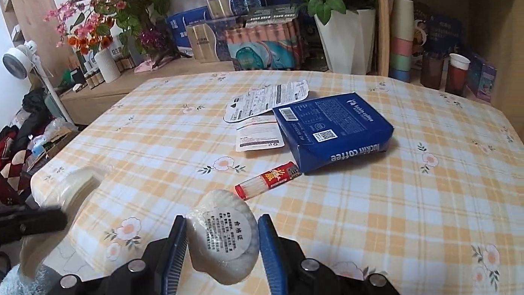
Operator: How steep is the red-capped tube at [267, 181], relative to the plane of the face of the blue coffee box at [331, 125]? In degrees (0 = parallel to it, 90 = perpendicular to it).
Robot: 1 degree.
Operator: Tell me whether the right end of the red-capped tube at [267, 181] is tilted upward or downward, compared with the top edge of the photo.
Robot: Up.
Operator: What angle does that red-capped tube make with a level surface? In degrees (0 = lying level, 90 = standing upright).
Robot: 2 degrees.
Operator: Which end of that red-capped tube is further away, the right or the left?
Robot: Right.
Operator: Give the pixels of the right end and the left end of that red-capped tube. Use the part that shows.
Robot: [298, 167] and [235, 195]
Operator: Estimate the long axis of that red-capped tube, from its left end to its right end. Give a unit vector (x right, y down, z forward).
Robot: x=0.89, y=-0.39, z=0.23
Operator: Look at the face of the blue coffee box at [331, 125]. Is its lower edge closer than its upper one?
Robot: Yes.
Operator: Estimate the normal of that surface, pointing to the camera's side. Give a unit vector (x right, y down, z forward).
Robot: x=-0.15, y=-0.76, z=-0.63
